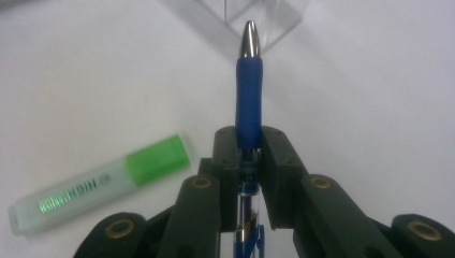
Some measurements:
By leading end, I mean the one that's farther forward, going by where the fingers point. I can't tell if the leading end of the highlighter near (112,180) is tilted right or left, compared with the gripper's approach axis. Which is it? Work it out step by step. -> Ends: right (184,148); left (10,225)
Axis, left to right (right, down, forward): x=0.91, y=-0.40, z=0.14
Fingers: x=-0.01, y=-0.31, z=0.95
Result: Right
